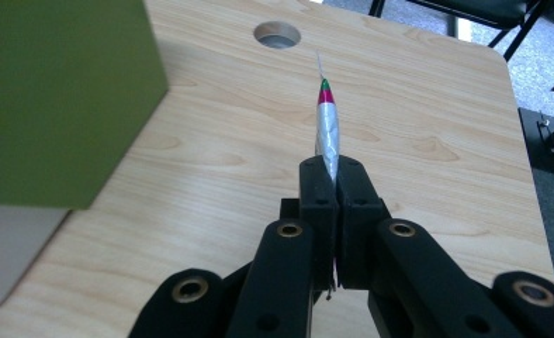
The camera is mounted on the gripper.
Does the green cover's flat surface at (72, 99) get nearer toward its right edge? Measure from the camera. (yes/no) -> No
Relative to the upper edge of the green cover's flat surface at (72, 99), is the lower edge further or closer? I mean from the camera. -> Further
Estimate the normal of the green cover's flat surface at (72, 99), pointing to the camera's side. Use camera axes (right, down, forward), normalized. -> (0.97, 0.23, -0.10)
